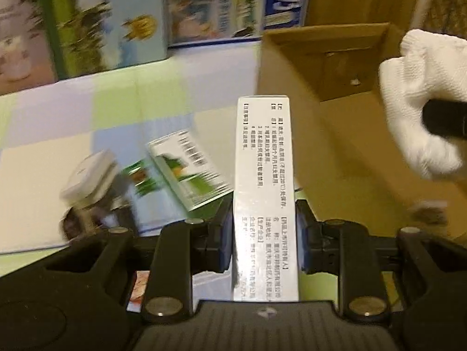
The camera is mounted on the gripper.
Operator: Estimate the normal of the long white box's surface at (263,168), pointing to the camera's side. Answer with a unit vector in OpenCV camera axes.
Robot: x=-0.08, y=-0.39, z=-0.92
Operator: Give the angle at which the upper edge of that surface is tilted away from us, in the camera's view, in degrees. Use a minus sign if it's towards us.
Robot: 24
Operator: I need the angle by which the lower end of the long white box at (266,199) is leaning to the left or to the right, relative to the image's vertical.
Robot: 1° right.
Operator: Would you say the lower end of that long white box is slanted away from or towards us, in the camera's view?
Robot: Towards.
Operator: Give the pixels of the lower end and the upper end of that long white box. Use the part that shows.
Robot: (267,302) and (265,95)
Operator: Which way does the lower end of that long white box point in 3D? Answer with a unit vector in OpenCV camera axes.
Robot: x=-0.03, y=0.93, z=-0.37
